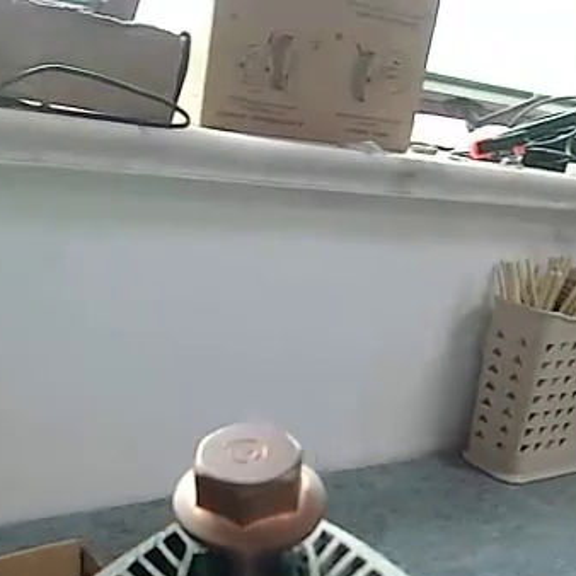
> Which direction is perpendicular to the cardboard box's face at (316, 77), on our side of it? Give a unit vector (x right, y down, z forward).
(0.50, 0.21, -0.84)
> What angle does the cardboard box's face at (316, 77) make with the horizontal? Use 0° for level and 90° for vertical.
89°
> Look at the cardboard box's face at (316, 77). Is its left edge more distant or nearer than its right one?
Nearer
